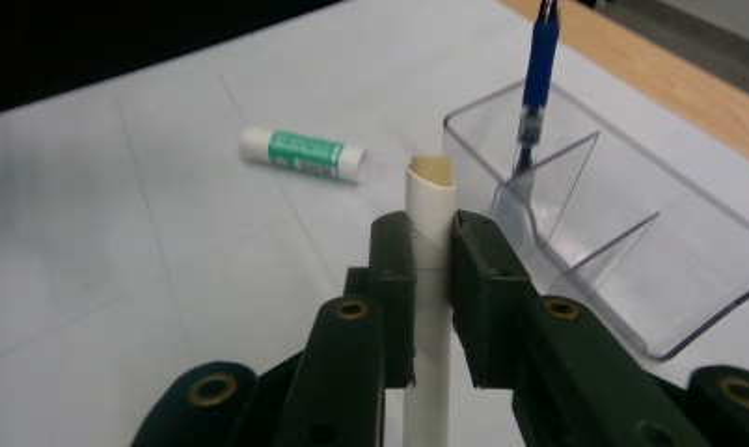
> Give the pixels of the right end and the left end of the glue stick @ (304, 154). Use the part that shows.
(364, 167) and (239, 140)
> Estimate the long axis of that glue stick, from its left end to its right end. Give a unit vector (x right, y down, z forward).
[0.94, 0.23, -0.26]
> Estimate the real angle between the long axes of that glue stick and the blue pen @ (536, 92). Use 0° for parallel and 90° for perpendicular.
84 deg.
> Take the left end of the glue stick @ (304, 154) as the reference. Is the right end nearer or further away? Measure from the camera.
Nearer.
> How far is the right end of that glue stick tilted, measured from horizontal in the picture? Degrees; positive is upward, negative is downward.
-12
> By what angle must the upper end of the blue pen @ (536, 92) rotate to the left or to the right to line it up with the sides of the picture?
Turn it 9 deg left.
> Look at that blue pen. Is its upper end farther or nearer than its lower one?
Nearer.
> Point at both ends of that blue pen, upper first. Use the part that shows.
(551, 0) and (523, 173)
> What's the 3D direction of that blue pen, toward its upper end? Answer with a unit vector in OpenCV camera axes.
[-0.03, -0.86, -0.51]
